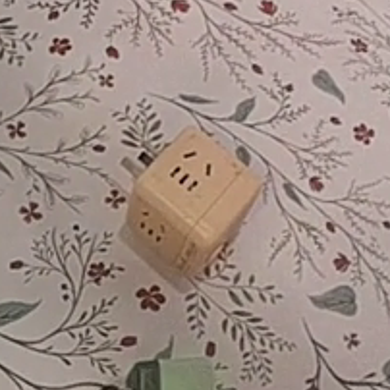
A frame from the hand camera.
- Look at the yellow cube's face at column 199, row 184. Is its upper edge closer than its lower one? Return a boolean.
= false
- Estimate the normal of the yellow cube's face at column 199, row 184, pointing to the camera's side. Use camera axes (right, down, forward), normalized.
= (0.20, -0.46, -0.87)
